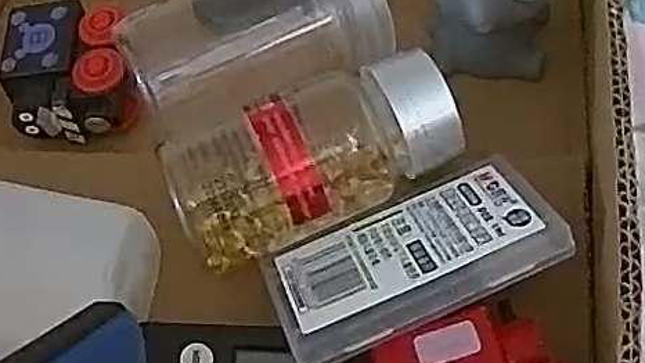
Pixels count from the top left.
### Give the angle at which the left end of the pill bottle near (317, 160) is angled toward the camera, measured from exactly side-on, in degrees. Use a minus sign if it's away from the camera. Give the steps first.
Ends: left (183, 226); right (451, 94)
Axis, right to left (right, down, forward): [-0.89, 0.44, -0.12]
Result: 7

